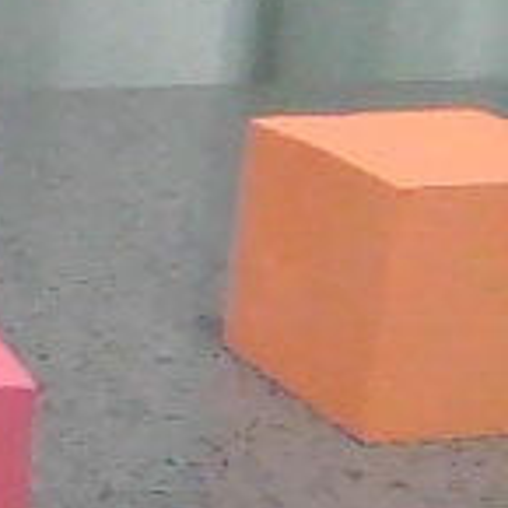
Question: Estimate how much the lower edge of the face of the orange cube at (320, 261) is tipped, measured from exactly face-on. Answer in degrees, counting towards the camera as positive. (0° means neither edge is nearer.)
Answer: -6

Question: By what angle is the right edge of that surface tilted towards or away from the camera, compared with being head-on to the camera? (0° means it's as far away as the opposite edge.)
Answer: 58 deg towards.

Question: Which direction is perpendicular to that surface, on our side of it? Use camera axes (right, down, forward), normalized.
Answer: (-0.86, 0.06, -0.51)

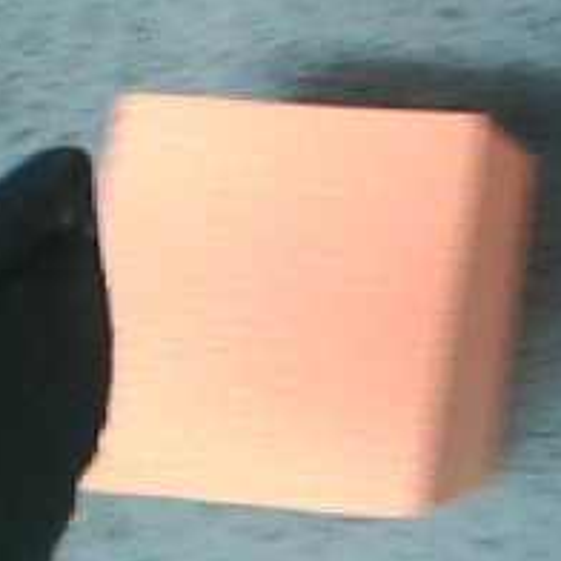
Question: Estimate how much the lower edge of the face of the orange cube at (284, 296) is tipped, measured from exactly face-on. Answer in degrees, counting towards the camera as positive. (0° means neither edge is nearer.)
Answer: 2

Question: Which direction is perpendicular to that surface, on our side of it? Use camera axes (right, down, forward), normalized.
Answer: (-0.28, -0.05, -0.96)

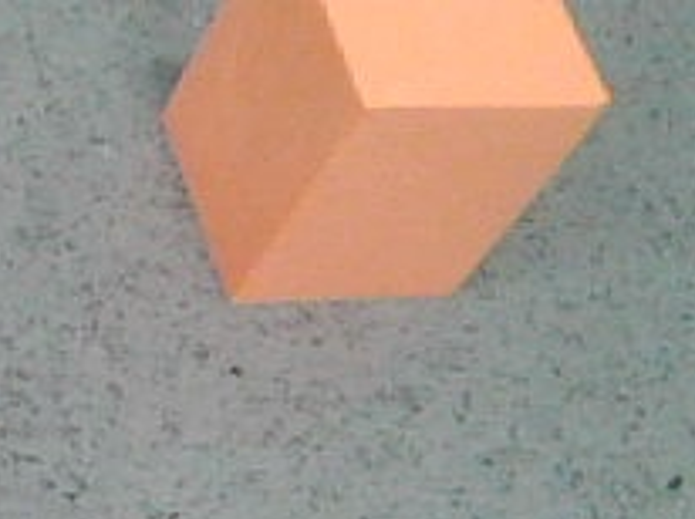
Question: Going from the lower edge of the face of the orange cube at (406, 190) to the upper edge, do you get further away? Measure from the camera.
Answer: No.

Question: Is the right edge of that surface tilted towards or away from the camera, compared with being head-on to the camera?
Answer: Away.

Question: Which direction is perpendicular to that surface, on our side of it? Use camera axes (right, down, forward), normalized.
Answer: (0.32, 0.77, -0.55)

